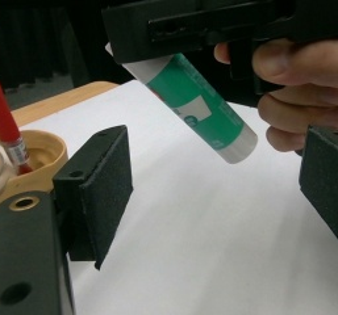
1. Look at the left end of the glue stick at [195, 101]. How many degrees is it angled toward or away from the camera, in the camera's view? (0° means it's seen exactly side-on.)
23° toward
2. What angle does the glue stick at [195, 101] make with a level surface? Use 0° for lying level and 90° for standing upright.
43°
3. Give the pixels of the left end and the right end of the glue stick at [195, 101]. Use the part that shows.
[137, 47] and [250, 153]
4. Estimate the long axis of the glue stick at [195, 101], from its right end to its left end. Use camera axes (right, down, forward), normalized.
(-0.73, -0.55, -0.41)
